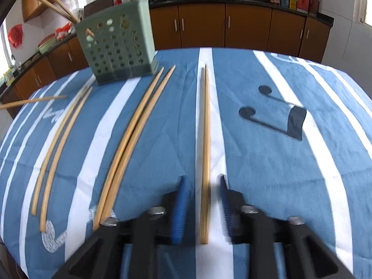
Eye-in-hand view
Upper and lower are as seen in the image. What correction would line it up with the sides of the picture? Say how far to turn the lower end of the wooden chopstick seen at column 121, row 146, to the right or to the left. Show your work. Ends: lower column 95, row 230; upper column 163, row 68
Result: turn it to the right by 23 degrees
